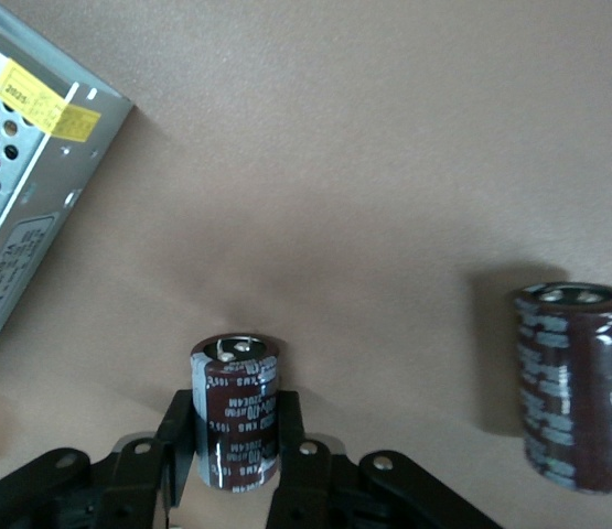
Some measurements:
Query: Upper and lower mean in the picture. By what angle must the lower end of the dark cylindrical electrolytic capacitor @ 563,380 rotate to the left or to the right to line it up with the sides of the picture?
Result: Turn it 1° left
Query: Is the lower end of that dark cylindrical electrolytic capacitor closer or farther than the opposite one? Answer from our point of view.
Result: Farther
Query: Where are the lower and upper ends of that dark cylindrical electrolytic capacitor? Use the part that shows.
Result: 565,487 and 561,282
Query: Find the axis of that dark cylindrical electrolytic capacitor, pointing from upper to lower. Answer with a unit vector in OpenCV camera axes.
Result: x=0.13, y=0.97, z=0.19
